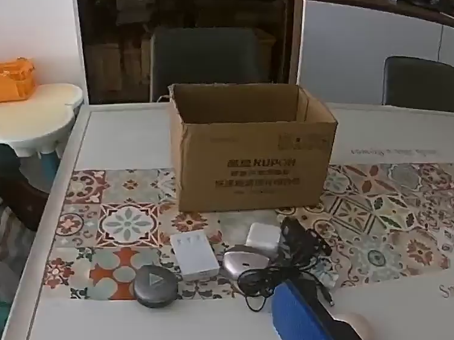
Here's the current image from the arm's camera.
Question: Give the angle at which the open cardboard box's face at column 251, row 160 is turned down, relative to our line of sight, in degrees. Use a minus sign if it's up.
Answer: 35

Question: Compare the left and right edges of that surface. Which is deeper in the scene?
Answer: right

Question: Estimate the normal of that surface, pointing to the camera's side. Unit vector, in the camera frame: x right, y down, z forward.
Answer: x=0.17, y=0.57, z=-0.80

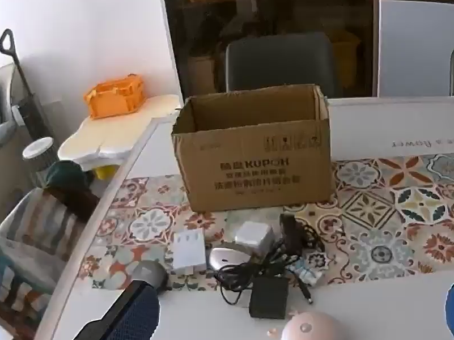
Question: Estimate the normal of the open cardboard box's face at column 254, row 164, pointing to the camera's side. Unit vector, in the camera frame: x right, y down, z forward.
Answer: x=-0.11, y=0.58, z=-0.81

